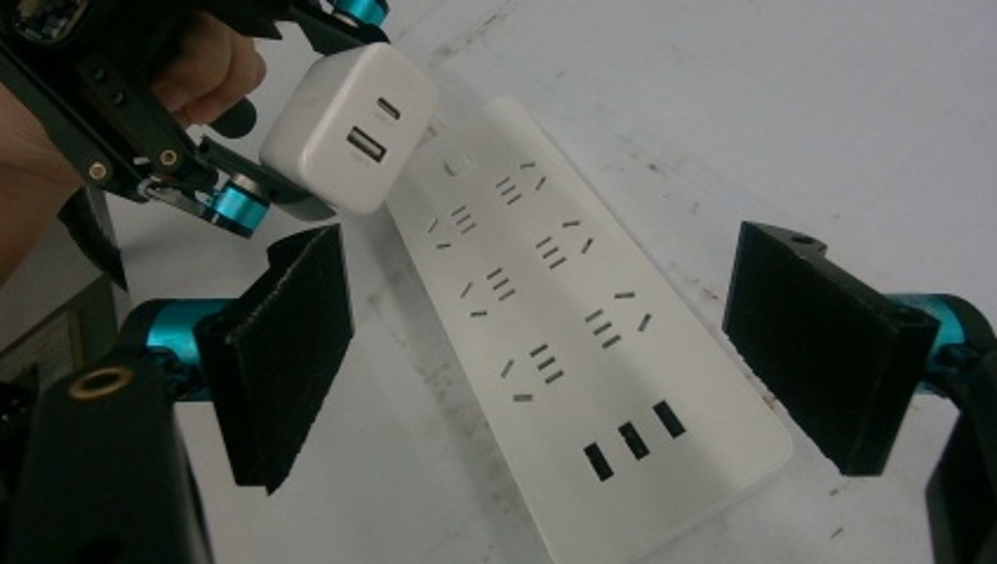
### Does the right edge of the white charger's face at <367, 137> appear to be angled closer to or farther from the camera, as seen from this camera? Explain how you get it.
Normal (right, down, forward): x=0.46, y=0.17, z=-0.87
Result: farther from the camera

